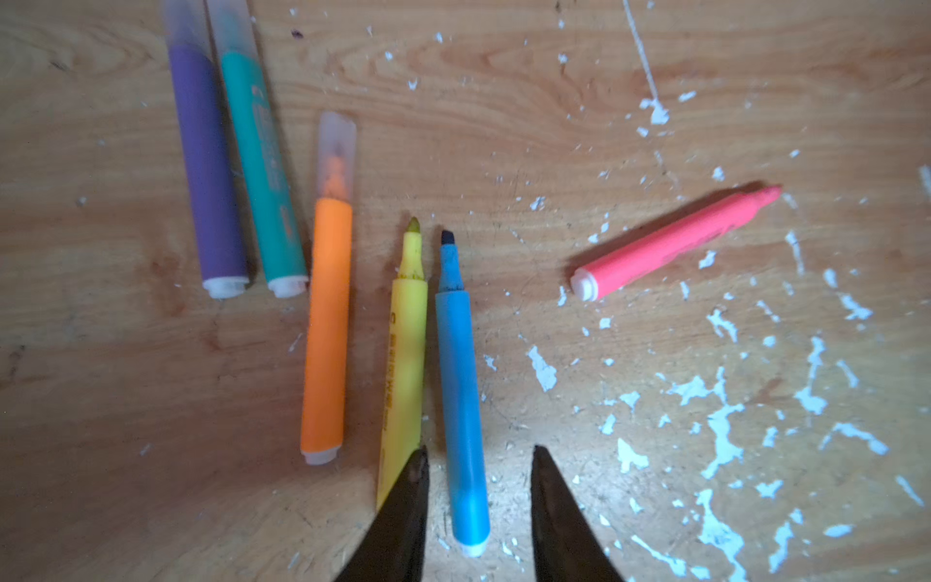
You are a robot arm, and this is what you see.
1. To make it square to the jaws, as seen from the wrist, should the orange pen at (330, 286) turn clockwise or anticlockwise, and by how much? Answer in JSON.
{"turn": "none", "degrees": 0}
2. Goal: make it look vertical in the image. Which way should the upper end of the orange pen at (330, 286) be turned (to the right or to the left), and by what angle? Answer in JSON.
{"turn": "left", "degrees": 3}
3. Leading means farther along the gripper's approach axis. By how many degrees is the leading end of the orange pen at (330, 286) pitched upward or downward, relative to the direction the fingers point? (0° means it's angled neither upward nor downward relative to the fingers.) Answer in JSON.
{"direction": "up", "degrees": 55}
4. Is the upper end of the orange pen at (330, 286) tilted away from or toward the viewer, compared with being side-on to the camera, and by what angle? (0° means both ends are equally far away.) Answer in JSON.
{"direction": "away", "degrees": 8}
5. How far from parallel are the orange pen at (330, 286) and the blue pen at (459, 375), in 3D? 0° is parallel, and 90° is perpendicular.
5 deg
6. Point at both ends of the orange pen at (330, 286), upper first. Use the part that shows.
(340, 114) and (321, 464)
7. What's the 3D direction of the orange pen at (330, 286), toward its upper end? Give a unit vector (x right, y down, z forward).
[0.00, -0.99, 0.11]
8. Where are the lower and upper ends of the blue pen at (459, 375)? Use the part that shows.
(473, 557) and (448, 230)
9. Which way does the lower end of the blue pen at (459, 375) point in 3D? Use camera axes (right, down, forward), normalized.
[0.08, 0.99, -0.09]
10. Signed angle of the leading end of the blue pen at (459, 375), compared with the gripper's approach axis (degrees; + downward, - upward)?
-57
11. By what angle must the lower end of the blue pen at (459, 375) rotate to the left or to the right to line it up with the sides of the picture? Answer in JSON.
{"turn": "left", "degrees": 4}
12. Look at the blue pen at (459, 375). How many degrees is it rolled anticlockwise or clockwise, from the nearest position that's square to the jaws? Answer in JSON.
{"direction": "anticlockwise", "degrees": 6}
